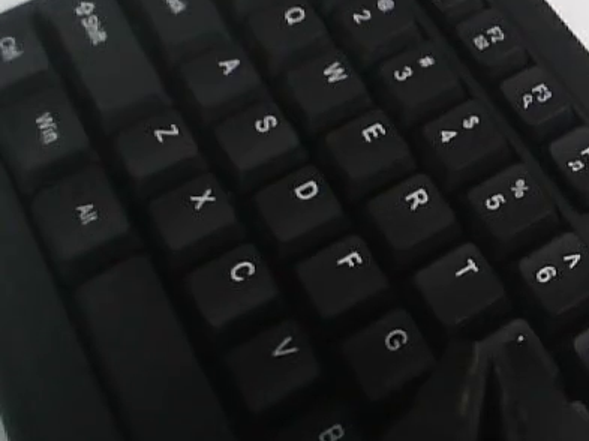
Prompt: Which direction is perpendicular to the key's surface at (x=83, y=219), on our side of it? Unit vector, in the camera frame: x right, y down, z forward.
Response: [-0.27, -0.40, -0.88]

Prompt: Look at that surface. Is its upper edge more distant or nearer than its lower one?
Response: More distant.

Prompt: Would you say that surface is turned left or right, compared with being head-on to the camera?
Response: Left.

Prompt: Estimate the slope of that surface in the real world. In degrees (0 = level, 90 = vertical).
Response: 3°.

